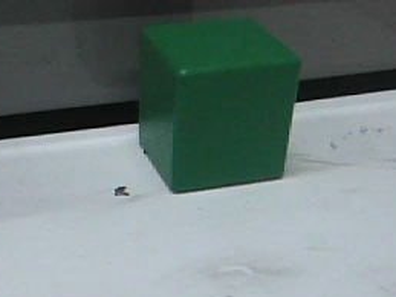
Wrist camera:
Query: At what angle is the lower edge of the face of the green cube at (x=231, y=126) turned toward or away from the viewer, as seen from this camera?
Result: Away by 25°.
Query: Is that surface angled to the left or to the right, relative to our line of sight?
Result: Right.
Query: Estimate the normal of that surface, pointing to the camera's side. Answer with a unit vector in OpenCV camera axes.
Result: (0.31, 0.43, -0.85)
